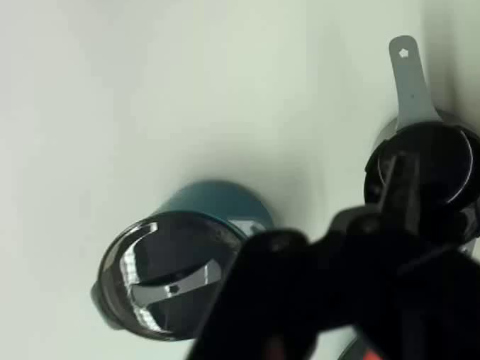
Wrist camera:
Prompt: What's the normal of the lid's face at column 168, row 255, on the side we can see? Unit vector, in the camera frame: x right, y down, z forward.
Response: (-0.22, 0.29, -0.93)

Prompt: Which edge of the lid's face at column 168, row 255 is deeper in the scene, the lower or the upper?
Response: Lower.

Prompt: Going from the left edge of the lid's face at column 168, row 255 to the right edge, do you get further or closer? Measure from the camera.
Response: Closer.

